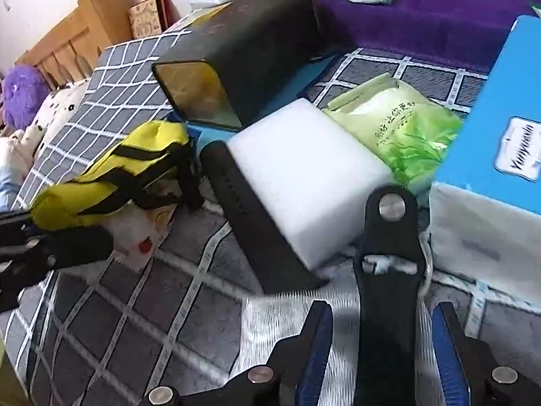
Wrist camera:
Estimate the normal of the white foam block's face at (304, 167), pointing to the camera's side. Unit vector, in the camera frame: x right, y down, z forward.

(-0.40, -0.59, -0.70)

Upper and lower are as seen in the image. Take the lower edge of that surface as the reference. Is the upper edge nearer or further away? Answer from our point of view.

further away

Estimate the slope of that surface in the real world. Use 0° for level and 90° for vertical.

3°

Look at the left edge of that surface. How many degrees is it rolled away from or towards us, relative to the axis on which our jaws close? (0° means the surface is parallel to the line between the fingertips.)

away by 8°

